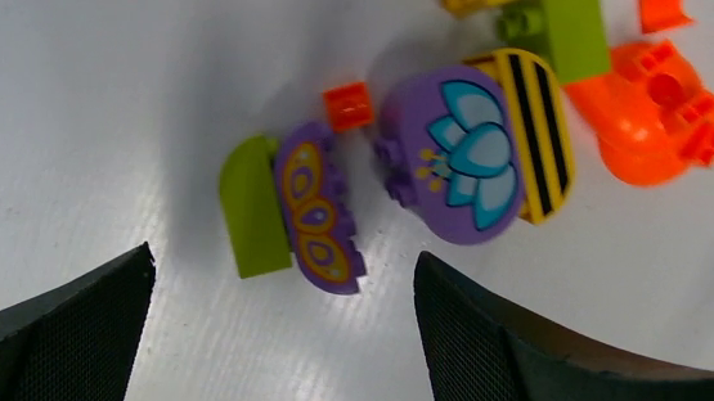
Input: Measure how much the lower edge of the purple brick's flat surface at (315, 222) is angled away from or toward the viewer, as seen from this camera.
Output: Away by 13 degrees.
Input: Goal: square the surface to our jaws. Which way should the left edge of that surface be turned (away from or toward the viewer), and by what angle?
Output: Turn it away from the viewer by 3 degrees.
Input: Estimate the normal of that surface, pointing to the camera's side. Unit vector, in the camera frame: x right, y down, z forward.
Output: x=0.15, y=0.19, z=-0.97
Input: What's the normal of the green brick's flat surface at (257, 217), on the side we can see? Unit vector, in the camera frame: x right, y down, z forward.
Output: x=0.12, y=0.20, z=-0.97
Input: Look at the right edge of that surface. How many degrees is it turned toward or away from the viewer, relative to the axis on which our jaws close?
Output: Away by 1 degree.
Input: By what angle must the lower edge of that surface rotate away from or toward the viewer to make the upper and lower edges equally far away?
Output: Turn it toward the viewer by 13 degrees.
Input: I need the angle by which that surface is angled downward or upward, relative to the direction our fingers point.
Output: Up by 39 degrees.
